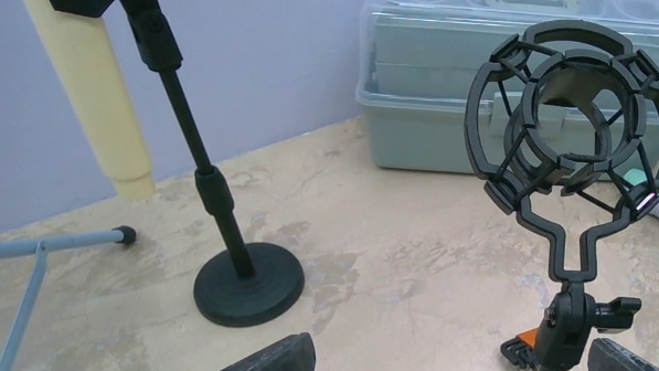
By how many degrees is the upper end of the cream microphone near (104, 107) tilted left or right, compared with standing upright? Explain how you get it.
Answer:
Ends: upper (59, 0); lower (140, 198)
Axis, lower to upper (right, down, forward): [-0.04, -0.83, -0.56]
Up: [-0.12, -0.79, -0.60]
Result: 5 deg right
